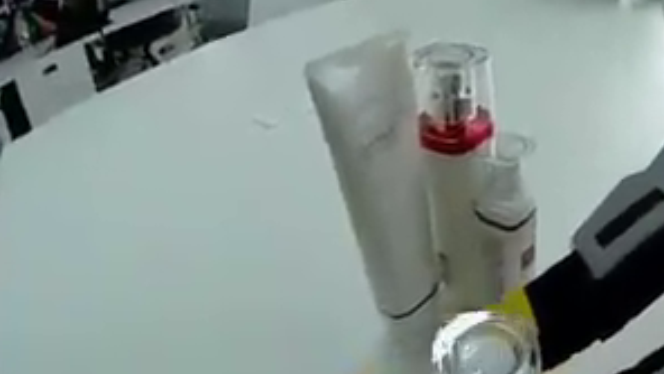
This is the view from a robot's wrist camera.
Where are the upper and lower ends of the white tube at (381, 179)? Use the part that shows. (353, 41) and (415, 315)
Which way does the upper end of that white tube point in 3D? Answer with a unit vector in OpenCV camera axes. (-0.25, -0.84, -0.49)
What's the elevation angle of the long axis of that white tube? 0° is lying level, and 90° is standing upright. 87°
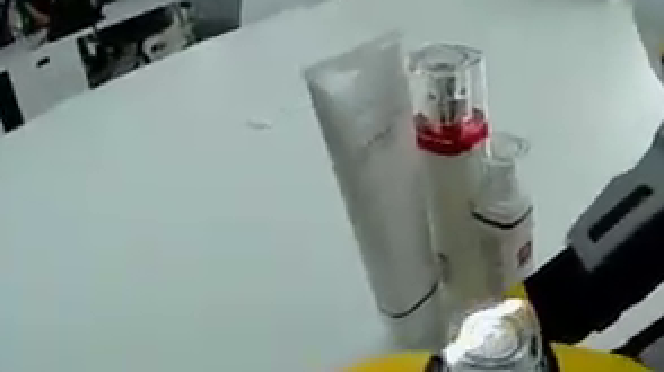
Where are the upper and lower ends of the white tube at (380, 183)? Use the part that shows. (353, 41) and (414, 323)
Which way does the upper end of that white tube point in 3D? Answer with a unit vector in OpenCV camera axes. (-0.23, -0.85, -0.48)
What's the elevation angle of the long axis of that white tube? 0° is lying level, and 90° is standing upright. 87°
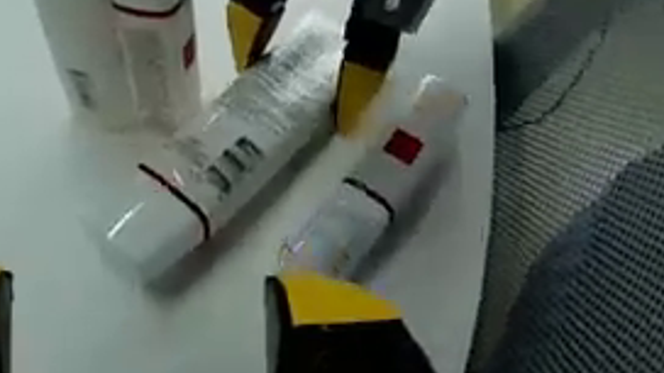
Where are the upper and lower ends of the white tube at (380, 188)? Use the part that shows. (453, 88) and (299, 283)
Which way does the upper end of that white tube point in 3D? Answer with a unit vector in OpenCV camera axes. (0.60, -0.67, 0.44)
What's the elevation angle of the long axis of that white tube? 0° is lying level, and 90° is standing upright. 5°
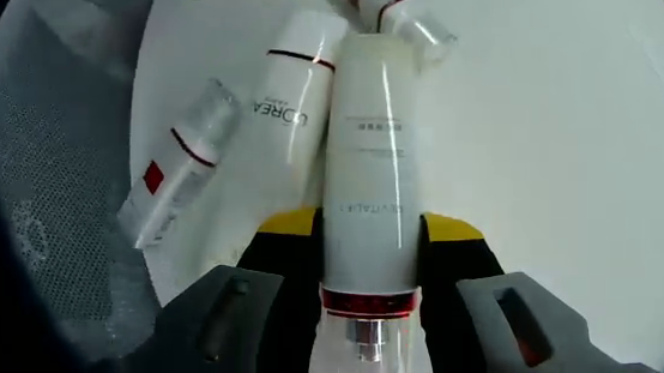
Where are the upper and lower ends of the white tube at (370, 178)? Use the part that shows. (375, 35) and (365, 319)
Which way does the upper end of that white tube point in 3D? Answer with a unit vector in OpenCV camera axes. (0.08, -0.99, 0.13)
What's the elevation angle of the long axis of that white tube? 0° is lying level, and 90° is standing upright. 1°
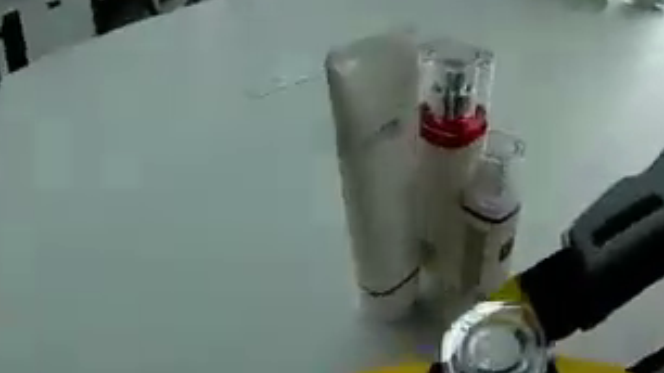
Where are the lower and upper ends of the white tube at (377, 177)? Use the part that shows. (391, 318) and (369, 35)
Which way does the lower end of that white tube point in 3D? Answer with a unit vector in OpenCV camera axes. (0.12, 0.81, 0.58)
